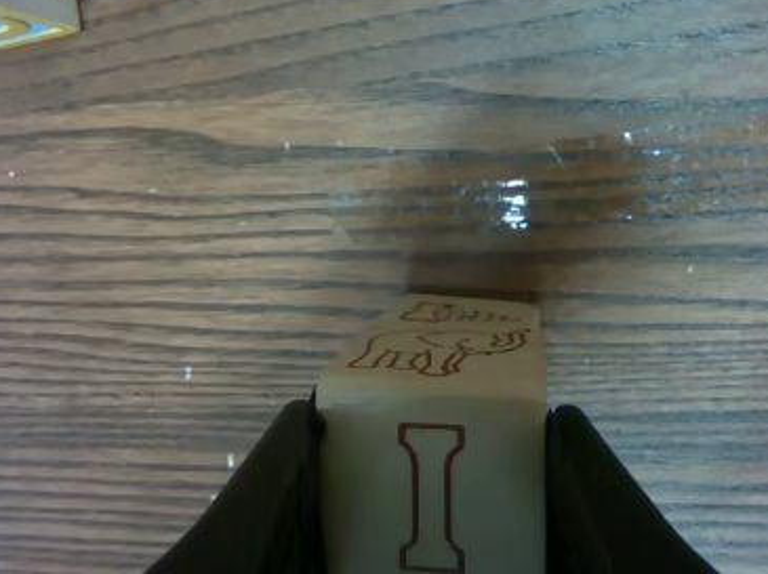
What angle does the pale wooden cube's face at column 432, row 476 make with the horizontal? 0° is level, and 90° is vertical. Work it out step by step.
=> Normal (right, down, forward): (-0.19, 0.10, -0.98)
Up: (-0.25, 0.17, -0.95)
Result: 5°
